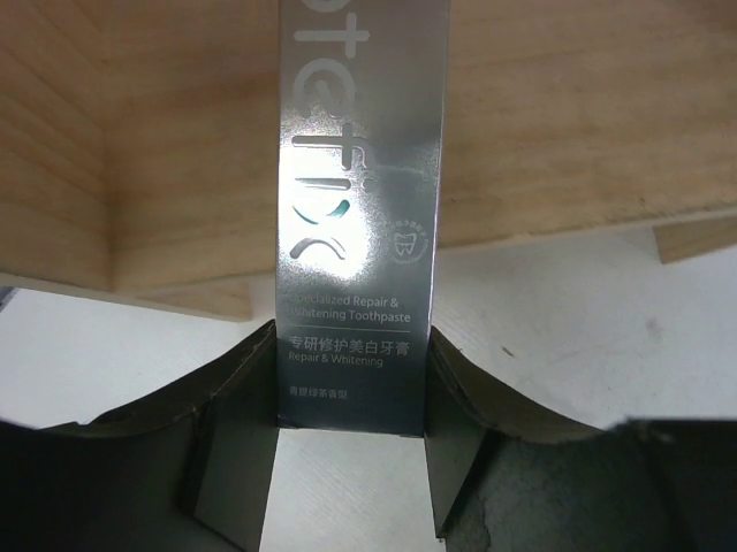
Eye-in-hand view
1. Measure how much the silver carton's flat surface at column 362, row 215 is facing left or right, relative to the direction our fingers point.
Left by 5°
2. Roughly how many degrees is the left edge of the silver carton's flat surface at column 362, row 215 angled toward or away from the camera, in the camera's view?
Away by 5°
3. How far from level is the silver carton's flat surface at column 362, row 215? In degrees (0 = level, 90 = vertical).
16°
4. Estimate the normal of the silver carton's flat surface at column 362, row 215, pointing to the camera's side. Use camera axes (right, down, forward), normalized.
x=-0.07, y=0.12, z=-0.99
